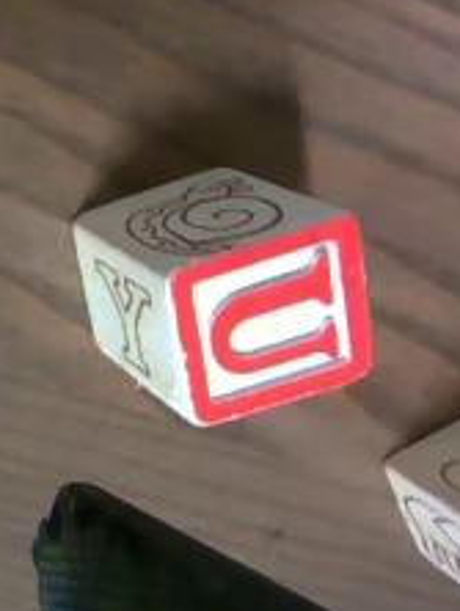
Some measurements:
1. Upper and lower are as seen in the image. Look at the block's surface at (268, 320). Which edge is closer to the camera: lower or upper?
Upper
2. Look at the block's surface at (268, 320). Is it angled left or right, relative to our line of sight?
Right
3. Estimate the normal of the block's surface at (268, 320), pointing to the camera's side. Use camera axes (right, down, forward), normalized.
(0.53, 0.38, -0.75)
